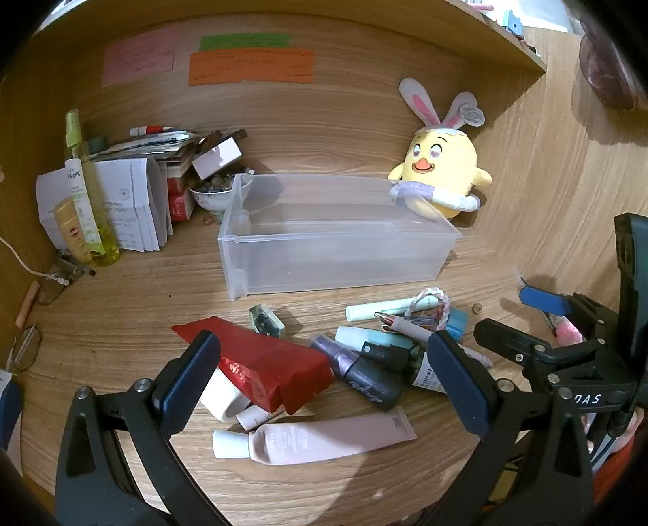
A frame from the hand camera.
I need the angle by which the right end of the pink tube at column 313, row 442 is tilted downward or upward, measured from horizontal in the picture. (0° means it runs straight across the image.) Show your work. Ends: right column 412, row 420; left column 213, row 445
Result: upward by 7 degrees
